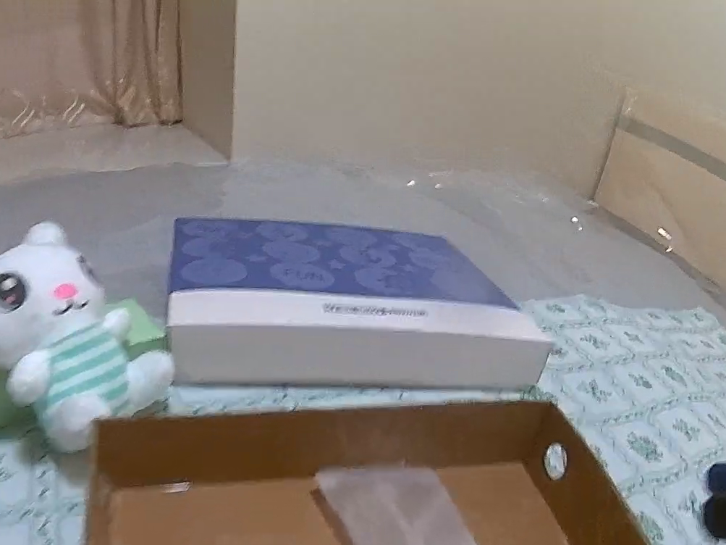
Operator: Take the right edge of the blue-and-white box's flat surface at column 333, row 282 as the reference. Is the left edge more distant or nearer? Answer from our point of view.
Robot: nearer
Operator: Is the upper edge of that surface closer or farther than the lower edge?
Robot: farther
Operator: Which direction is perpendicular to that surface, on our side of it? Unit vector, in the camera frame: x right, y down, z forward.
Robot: [0.17, -0.91, -0.37]
